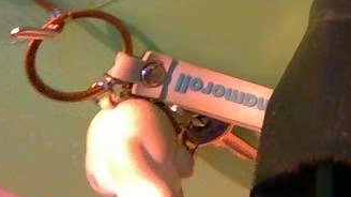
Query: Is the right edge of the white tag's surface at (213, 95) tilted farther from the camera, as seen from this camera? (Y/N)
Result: Y
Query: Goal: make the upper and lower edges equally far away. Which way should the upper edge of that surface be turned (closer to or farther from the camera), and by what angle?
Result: turn it 10° farther from the camera
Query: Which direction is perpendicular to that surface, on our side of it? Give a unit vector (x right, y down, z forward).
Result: [0.27, 0.17, -0.95]
